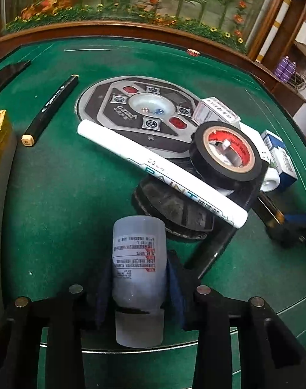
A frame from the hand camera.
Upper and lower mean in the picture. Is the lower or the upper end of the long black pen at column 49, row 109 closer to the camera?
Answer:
the lower end
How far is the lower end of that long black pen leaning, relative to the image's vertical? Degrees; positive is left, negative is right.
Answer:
36
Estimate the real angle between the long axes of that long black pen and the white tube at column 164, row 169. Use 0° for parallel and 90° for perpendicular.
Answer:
64°
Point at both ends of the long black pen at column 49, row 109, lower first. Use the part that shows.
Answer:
column 25, row 146 and column 77, row 75
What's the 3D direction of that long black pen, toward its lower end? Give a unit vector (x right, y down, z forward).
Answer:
(-0.08, 0.87, -0.49)
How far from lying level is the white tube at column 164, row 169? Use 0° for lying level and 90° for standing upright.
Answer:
1°
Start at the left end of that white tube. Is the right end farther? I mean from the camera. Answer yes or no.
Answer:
no
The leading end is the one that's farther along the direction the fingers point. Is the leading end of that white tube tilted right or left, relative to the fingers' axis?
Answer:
left
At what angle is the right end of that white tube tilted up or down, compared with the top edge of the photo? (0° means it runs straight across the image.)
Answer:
31° down
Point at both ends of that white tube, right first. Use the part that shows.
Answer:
column 244, row 222 and column 79, row 124
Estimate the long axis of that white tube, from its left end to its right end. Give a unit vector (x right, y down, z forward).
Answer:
(0.85, 0.53, -0.09)
